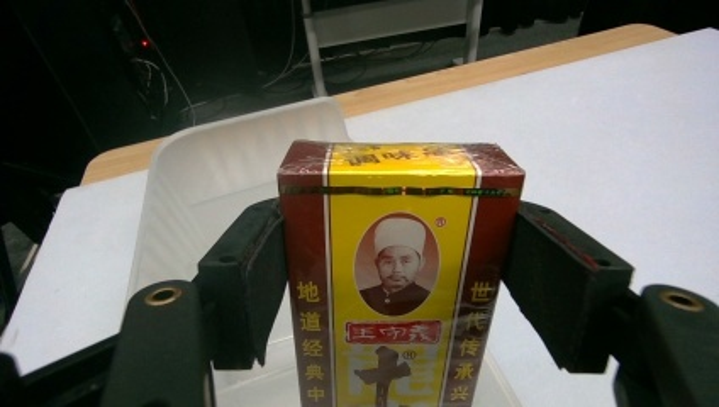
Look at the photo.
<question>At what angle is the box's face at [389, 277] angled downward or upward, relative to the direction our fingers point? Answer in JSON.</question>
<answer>{"direction": "down", "degrees": 5}</answer>
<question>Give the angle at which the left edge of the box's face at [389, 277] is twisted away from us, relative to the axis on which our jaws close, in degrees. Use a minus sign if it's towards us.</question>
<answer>0</answer>
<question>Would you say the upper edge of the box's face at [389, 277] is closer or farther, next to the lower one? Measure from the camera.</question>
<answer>closer</answer>
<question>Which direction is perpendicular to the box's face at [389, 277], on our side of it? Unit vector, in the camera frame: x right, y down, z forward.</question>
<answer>(0.00, 0.38, -0.92)</answer>
